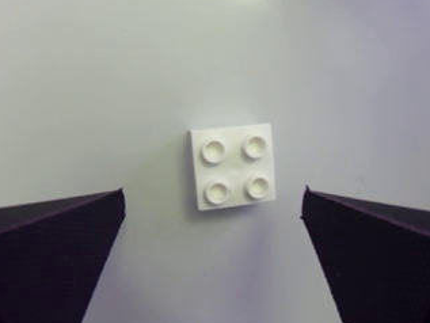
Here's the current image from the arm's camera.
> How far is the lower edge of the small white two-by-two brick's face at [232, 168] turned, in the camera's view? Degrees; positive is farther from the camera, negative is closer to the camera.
5
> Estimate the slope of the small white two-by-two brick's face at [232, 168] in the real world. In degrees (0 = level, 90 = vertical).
8°
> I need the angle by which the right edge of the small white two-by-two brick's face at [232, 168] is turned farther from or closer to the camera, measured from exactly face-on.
farther by 5°
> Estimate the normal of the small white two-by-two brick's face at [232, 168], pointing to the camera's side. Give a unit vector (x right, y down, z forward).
(0.02, 0.06, -1.00)
